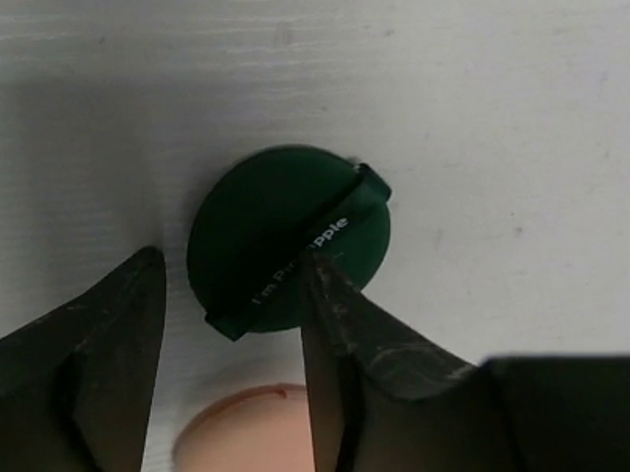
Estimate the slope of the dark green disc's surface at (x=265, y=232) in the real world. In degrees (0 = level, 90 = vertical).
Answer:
8°
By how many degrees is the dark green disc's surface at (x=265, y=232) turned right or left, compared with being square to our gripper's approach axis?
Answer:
8° right
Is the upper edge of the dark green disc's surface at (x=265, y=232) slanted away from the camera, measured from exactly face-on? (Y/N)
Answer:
N
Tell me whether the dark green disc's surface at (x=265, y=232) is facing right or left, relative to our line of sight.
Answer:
right
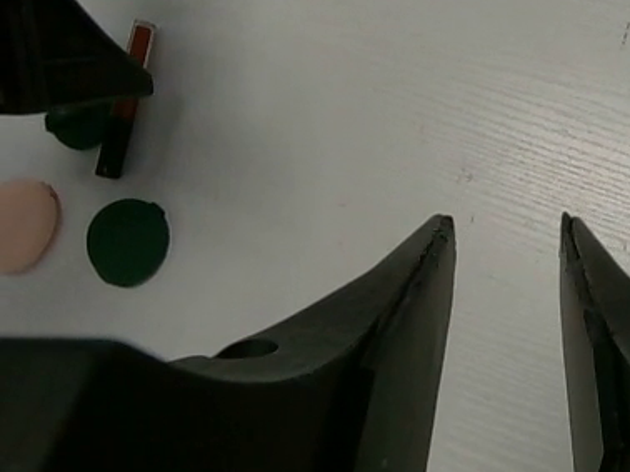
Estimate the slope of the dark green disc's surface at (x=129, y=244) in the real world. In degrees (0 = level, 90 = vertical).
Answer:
5°
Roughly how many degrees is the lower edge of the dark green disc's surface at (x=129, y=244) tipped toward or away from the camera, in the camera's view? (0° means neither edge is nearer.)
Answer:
6° toward
